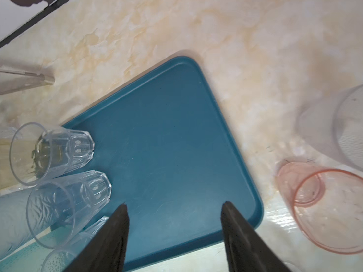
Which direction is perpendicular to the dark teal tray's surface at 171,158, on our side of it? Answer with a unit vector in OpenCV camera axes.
x=-0.21, y=0.06, z=-0.98

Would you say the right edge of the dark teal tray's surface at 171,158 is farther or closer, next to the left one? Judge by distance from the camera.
closer

